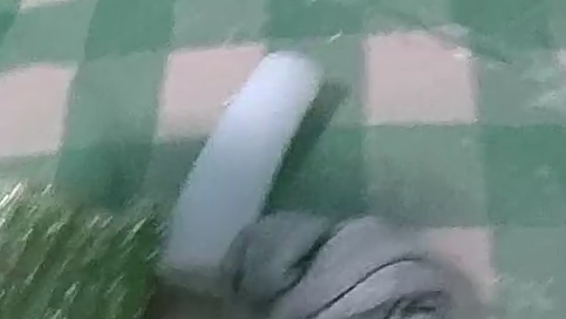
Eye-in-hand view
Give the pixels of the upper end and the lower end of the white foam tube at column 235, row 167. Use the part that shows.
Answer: column 298, row 52 and column 178, row 286
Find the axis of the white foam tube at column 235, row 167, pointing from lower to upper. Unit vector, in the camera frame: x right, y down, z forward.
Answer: [0.37, -0.80, 0.47]
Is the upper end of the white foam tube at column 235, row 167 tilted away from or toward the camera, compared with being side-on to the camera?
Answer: Away.
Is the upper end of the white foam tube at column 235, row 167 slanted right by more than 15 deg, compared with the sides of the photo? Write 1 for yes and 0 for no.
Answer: 1
